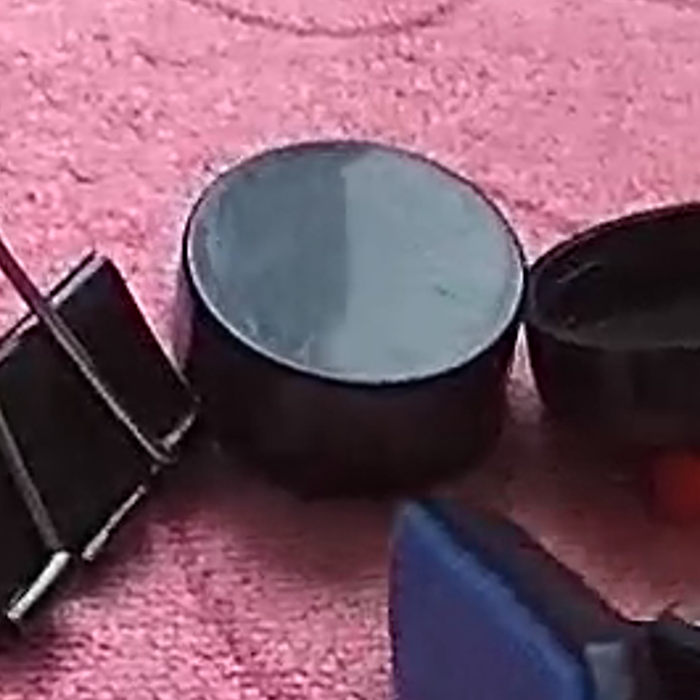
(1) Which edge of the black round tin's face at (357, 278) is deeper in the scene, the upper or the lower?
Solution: Upper.
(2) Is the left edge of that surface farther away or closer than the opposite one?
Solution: Closer.
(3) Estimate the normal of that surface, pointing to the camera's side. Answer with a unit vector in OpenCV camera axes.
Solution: (0.12, -0.64, -0.76)
